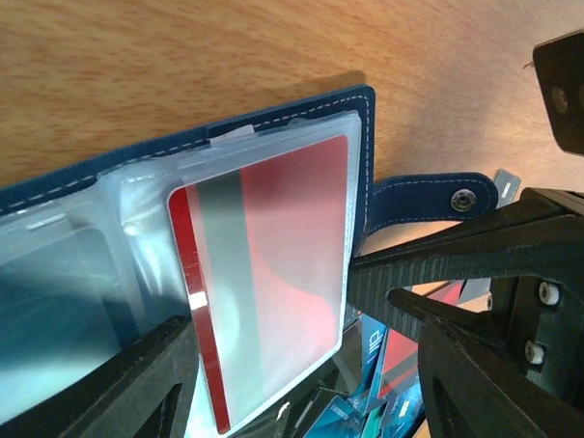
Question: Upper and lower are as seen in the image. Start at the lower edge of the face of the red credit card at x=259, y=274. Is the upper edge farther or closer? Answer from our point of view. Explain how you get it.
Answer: Normal (right, down, forward): x=0.67, y=0.36, z=-0.65
Result: closer

